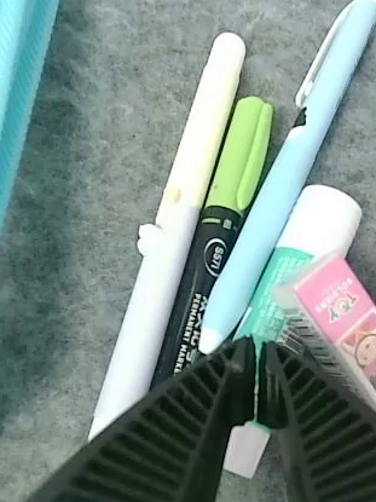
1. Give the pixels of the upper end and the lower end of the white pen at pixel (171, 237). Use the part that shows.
(232, 33) and (108, 442)
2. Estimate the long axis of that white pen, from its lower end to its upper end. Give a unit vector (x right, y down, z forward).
(0.27, -0.93, 0.27)
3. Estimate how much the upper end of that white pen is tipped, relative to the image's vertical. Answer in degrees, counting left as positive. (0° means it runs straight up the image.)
-17
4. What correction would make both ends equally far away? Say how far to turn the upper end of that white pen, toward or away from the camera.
Turn it toward the camera by 19°
